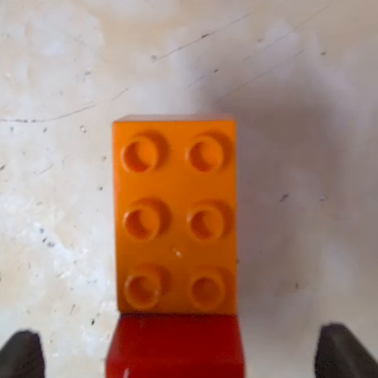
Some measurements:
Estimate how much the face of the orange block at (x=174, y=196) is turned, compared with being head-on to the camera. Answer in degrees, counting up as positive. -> -12
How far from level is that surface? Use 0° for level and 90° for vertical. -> 3°
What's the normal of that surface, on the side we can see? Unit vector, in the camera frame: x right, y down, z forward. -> x=0.02, y=0.19, z=-0.98
